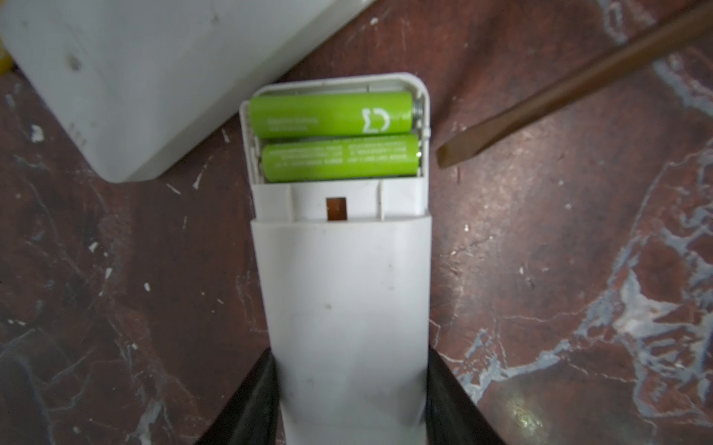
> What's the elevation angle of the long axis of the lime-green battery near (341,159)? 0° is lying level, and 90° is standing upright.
3 degrees.
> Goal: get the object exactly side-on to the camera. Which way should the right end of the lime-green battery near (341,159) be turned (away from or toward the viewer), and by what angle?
Turn it away from the viewer by 6 degrees.
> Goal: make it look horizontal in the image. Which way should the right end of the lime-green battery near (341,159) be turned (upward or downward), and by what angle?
Turn it down by 3 degrees.
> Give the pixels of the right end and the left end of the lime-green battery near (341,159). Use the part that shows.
(420,155) and (261,164)
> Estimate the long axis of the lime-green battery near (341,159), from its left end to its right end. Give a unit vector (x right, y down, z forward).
[1.00, -0.04, -0.06]
